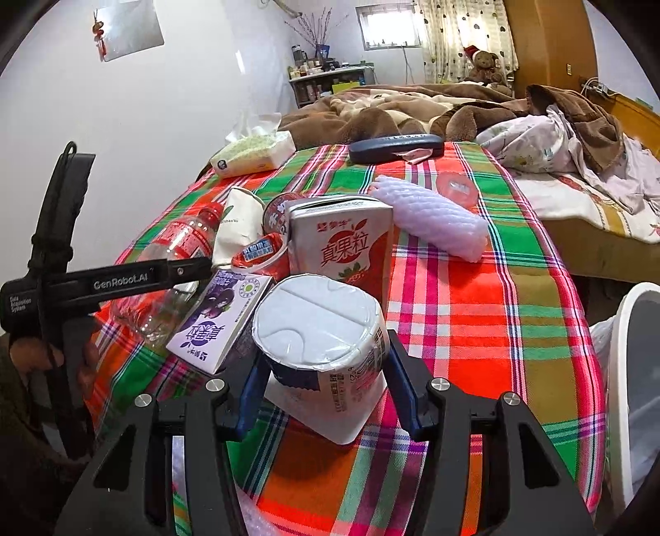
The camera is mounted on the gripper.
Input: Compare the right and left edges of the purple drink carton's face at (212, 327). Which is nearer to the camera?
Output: Right
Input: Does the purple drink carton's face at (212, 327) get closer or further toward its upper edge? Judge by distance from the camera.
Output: Further
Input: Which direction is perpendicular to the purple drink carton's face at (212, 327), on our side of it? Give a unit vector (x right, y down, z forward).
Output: x=-0.22, y=-0.71, z=-0.67
